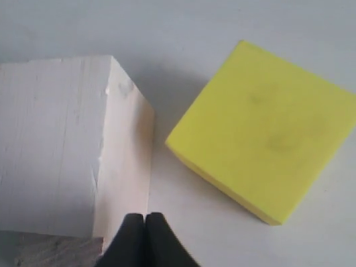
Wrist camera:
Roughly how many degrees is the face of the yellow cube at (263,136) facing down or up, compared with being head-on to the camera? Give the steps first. Normal (right, down, forward): (-0.17, -0.27, -0.95)
Result: 15° up
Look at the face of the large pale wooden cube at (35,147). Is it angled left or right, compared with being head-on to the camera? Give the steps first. Normal (right, down, forward): (-0.15, -0.25, -0.96)
Result: left
